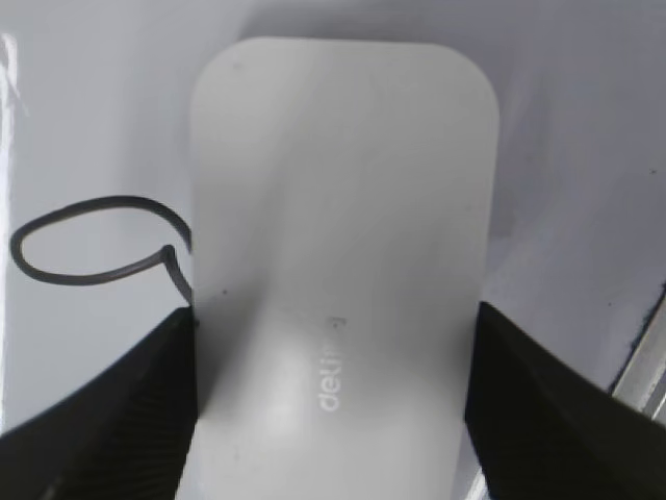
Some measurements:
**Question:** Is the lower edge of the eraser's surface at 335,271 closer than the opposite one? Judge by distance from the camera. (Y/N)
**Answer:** N

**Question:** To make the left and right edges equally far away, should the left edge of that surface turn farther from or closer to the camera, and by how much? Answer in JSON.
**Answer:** {"turn": "closer", "degrees": 2}

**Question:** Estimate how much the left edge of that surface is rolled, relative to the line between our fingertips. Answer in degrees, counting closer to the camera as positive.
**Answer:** -3

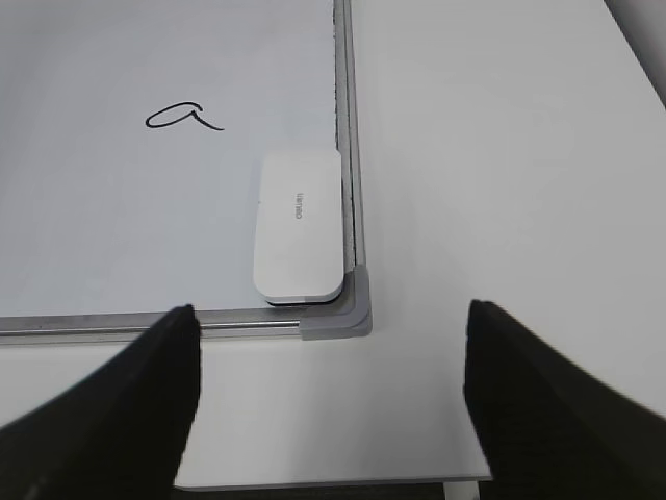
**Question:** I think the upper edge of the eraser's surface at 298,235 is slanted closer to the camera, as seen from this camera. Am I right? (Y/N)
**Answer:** N

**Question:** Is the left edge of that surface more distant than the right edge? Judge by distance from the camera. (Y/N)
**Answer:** Y

